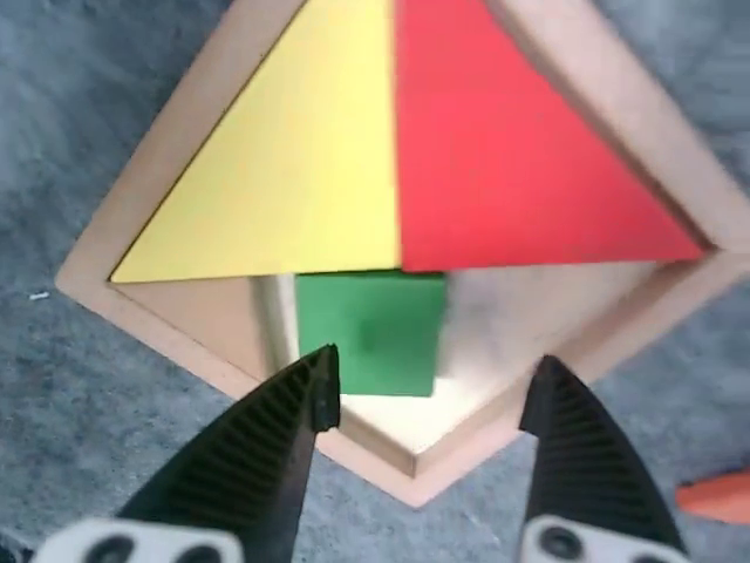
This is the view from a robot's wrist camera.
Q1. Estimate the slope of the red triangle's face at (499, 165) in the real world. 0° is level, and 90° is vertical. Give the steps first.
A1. Normal (right, down, forward): (-0.03, 0.46, -0.89)
Up: (-0.03, 0.48, -0.88)
Result: 1°

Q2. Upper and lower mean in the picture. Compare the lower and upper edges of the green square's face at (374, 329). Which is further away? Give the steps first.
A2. Normal (right, down, forward): (-0.03, 0.48, -0.88)
Result: lower

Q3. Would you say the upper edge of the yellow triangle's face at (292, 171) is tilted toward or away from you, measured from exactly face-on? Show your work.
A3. Normal (right, down, forward): (-0.03, 0.45, -0.89)
Result: toward

